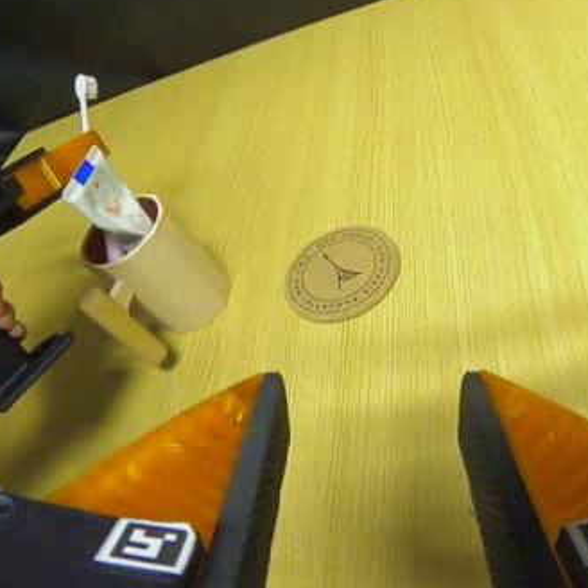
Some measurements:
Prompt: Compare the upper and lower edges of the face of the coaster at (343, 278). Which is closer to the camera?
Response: lower

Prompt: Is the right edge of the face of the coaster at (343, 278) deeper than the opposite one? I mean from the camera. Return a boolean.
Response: false

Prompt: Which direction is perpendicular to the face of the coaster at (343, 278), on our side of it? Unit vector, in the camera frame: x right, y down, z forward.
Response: (-0.49, -0.52, -0.71)

